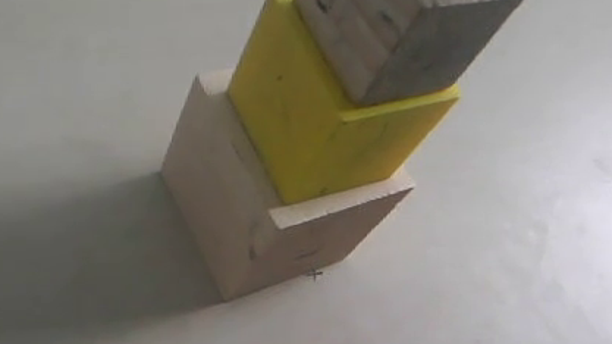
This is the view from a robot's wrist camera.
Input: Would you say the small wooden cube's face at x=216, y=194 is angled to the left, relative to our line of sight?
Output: Yes.
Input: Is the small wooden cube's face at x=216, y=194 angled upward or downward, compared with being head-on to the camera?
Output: Down.
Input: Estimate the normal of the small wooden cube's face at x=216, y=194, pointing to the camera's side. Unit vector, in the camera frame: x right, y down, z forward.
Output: x=-0.81, y=0.21, z=-0.55
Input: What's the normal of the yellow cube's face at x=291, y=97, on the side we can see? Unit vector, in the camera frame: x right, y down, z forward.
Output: x=-0.80, y=0.20, z=-0.57
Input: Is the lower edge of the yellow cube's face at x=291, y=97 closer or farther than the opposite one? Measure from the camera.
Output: Farther.
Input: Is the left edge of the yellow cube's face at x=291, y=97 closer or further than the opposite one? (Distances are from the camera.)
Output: Further.
